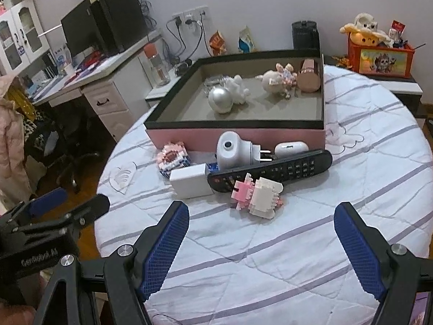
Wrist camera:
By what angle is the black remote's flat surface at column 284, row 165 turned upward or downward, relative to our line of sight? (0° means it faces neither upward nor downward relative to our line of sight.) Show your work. Normal (right, down, forward): (-0.01, 0.75, -0.66)
Result: 51 deg down
